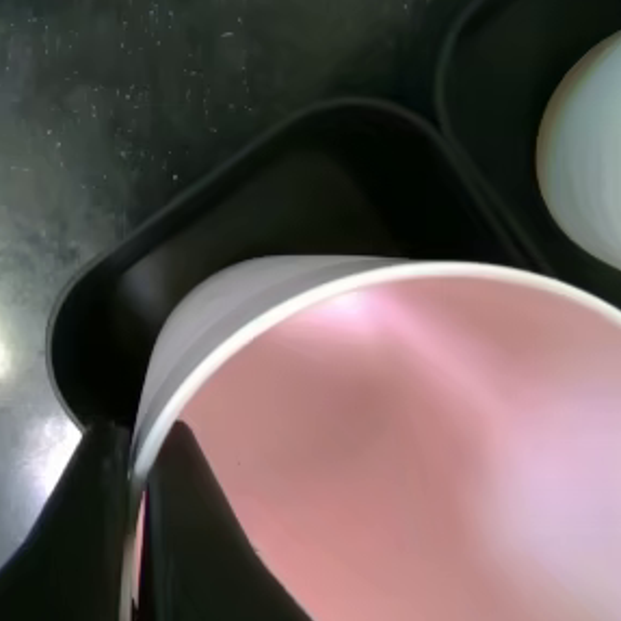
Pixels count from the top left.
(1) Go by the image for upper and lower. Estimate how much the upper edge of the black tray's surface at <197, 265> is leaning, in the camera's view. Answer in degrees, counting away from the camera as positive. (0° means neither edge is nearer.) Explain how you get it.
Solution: Normal (right, down, forward): x=0.24, y=0.15, z=-0.96
Result: -5
